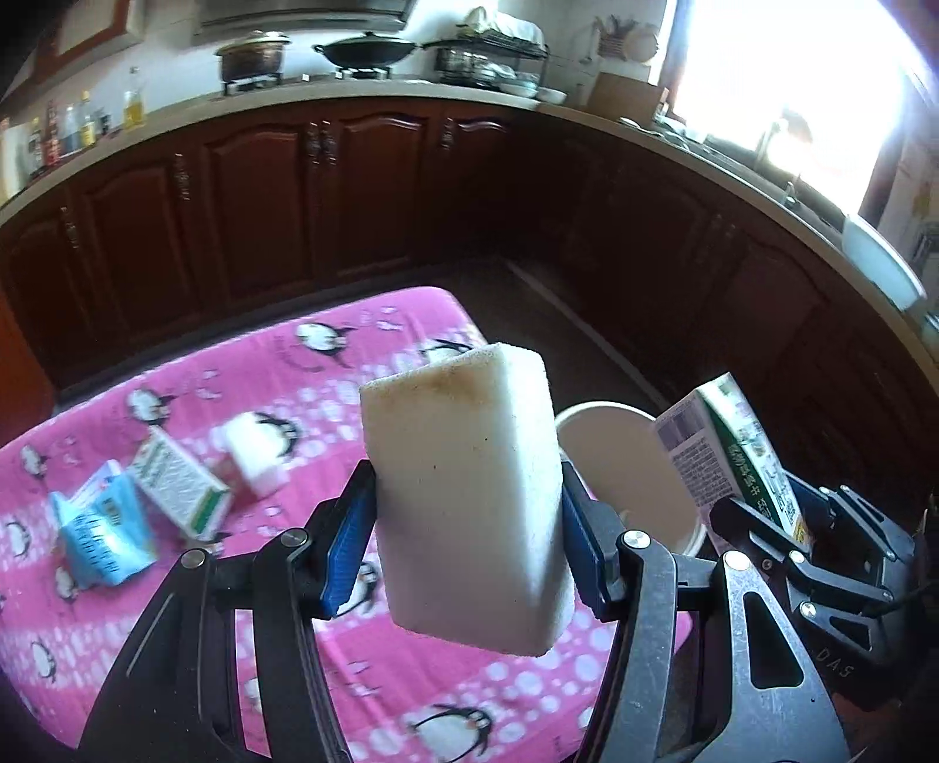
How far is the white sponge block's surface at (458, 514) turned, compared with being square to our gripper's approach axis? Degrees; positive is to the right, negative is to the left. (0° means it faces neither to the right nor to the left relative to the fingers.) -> -32
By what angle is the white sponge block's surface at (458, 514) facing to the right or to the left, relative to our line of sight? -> 32° left.
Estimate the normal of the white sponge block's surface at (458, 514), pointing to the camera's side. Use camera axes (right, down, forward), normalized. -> [-0.49, -0.07, -0.87]
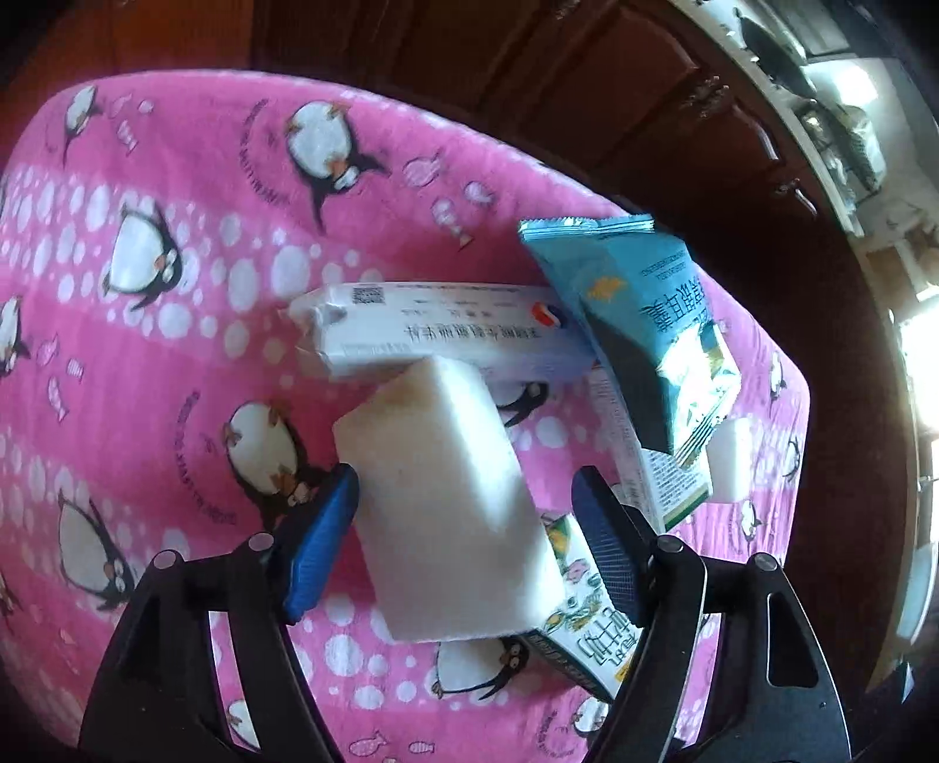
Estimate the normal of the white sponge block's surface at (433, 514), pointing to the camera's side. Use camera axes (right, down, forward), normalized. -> [-0.37, -0.21, -0.90]
